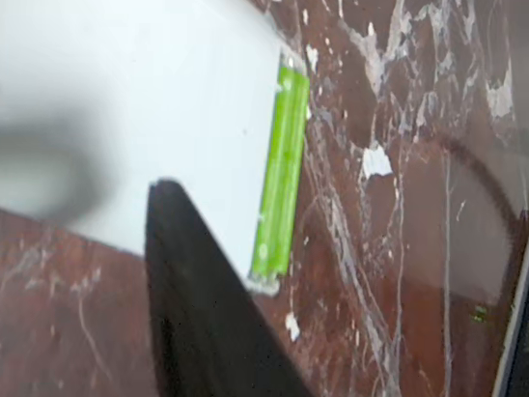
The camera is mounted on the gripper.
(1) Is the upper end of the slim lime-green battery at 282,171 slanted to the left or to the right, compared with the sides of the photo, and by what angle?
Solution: to the right by 7 deg
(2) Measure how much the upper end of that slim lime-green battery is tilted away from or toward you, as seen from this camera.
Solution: away from me by 7 deg
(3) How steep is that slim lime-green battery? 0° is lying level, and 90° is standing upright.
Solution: 0 deg
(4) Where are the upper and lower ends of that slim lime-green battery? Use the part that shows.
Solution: 295,69 and 268,284
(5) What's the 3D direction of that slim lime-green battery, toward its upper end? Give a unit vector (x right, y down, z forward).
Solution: [0.22, -0.97, 0.08]
